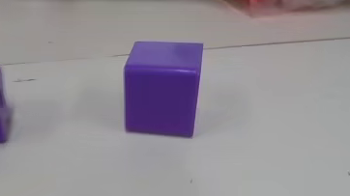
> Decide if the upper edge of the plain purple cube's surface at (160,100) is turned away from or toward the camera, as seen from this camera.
toward the camera
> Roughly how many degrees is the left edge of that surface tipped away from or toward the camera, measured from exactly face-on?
away from the camera by 3°
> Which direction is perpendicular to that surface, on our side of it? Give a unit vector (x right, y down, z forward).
[-0.02, 0.44, -0.90]
